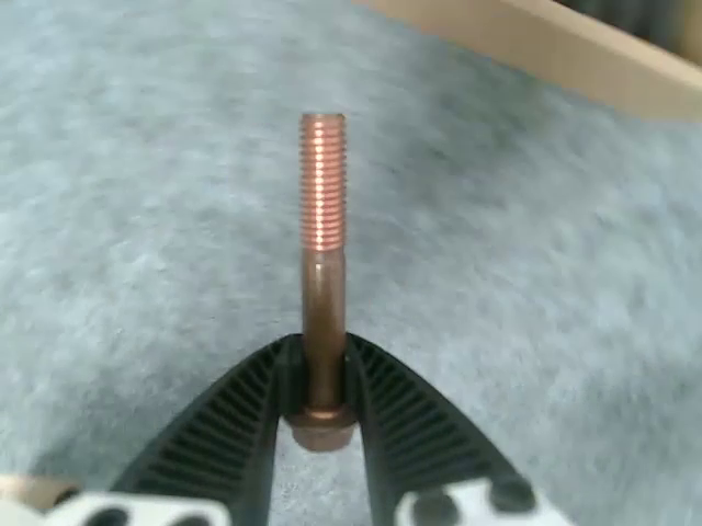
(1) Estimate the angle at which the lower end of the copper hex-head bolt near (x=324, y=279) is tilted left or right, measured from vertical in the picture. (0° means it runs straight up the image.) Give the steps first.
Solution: Ends: lower (x=321, y=449); upper (x=327, y=114)
Result: 1 degree left
